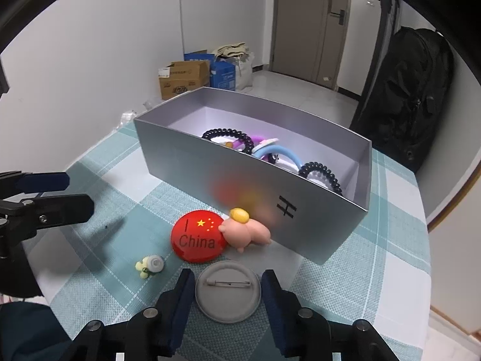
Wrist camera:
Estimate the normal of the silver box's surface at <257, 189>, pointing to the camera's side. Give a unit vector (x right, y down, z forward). [-0.52, 0.55, -0.66]
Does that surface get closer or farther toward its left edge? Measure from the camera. Farther
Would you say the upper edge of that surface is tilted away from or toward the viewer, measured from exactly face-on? Toward the viewer
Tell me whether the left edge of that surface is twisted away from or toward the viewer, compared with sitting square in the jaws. Away from the viewer
